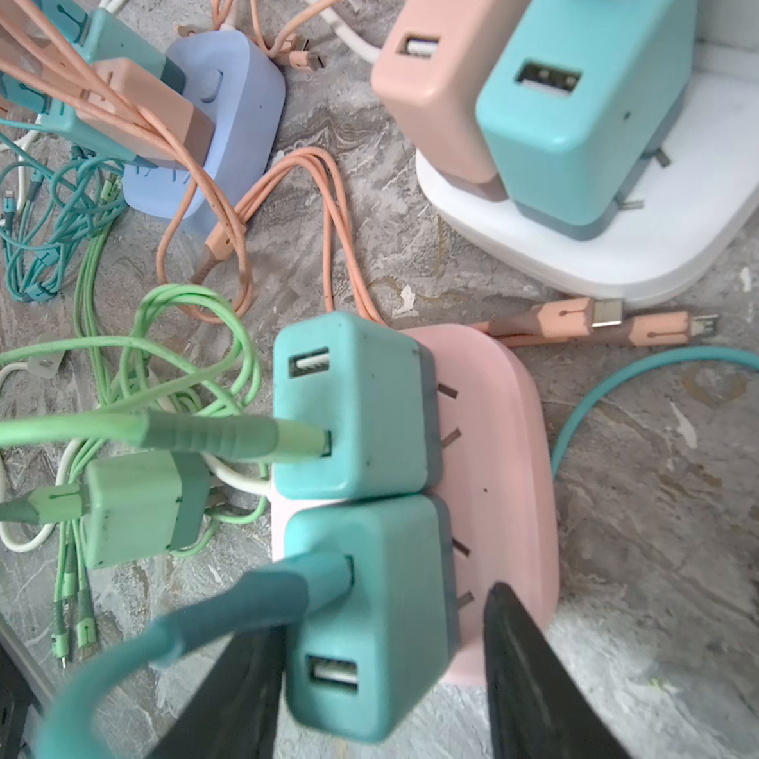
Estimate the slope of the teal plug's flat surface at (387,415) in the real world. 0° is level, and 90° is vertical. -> 81°
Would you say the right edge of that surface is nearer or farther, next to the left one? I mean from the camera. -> farther
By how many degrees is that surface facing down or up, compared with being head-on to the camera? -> 8° up
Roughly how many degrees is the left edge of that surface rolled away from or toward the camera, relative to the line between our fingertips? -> 49° toward the camera
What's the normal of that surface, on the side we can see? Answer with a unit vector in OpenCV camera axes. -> (0.76, -0.14, -0.63)
